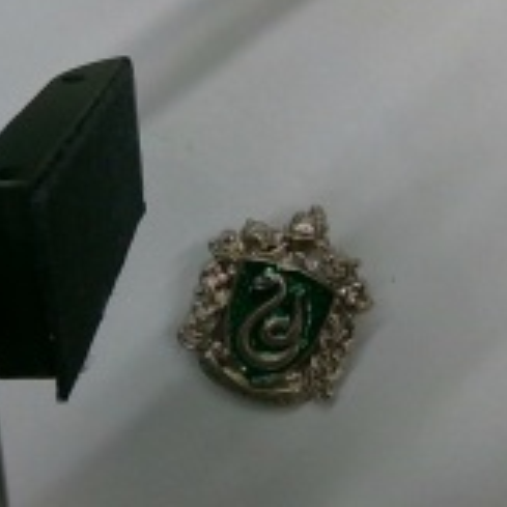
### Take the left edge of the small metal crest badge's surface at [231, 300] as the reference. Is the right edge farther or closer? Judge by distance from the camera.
closer

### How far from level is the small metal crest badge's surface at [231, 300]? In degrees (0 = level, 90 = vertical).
20°

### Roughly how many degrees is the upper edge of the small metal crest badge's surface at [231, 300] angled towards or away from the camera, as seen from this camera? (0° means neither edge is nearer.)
15° towards the camera

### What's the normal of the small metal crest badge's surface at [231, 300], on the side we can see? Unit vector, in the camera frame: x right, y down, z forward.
[-0.11, 0.19, -0.98]

